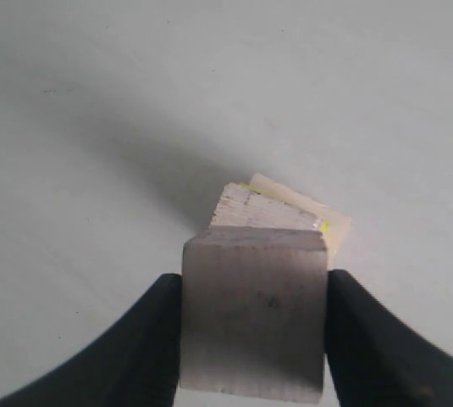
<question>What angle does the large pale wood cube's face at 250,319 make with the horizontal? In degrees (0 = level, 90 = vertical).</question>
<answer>9°.</answer>
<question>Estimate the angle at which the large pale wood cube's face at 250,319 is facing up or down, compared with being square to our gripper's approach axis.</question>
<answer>20° up.</answer>
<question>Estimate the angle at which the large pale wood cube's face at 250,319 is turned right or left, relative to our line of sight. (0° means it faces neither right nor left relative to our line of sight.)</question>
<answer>6° left.</answer>
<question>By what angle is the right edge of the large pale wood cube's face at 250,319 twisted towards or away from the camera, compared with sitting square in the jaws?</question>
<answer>7° towards.</answer>
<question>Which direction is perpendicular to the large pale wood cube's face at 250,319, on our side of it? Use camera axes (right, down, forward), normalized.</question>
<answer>(-0.15, 0.04, -0.99)</answer>
